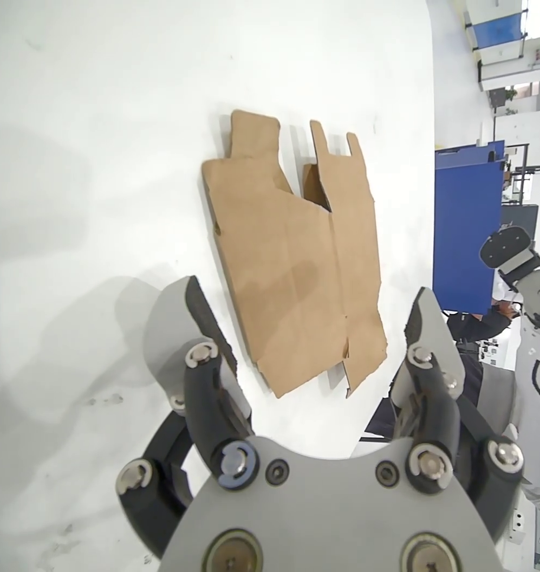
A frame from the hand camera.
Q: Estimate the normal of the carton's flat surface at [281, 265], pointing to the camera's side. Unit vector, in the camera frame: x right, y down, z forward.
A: x=0.57, y=0.11, z=-0.82
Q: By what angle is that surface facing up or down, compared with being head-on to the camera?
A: Down by 4 deg
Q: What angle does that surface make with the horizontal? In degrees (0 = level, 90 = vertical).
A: 9 deg
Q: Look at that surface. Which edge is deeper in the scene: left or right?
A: Right
